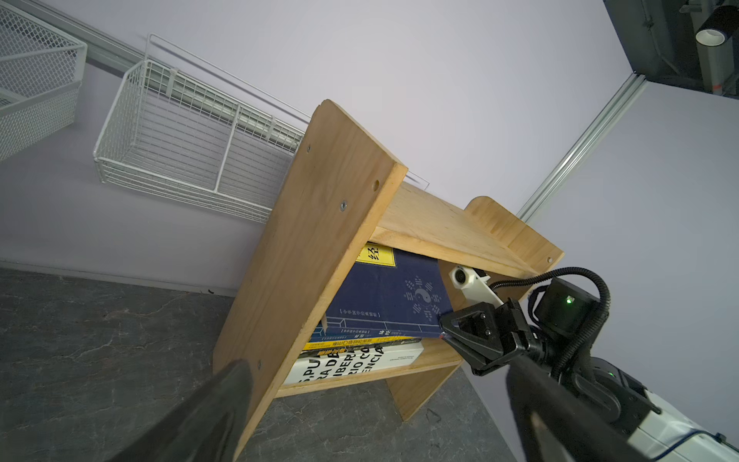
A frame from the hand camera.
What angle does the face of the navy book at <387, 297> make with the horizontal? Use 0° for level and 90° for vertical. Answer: 18°
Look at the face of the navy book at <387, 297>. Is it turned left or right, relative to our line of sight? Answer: Right
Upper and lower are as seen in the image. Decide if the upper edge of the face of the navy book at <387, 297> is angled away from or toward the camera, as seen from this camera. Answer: Away from the camera
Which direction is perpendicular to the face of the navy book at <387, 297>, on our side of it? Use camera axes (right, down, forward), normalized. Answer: x=0.47, y=-0.61, z=-0.64
